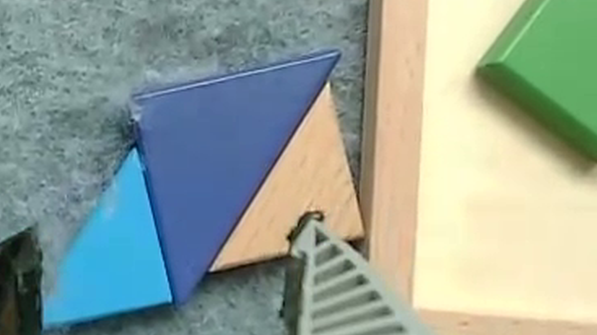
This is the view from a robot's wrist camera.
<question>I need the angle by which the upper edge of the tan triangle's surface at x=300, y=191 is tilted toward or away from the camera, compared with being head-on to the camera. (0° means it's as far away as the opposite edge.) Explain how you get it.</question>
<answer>Normal (right, down, forward): x=0.27, y=-0.02, z=-0.96
Result: 0 deg.</answer>
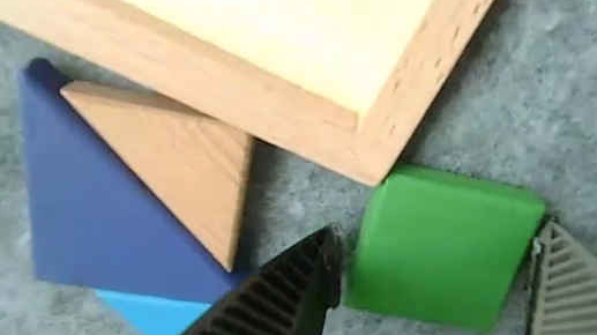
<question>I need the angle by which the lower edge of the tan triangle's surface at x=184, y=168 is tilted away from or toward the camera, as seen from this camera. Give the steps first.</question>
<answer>Normal (right, down, forward): x=-0.10, y=0.43, z=-0.90
Result: Away by 26 deg.</answer>
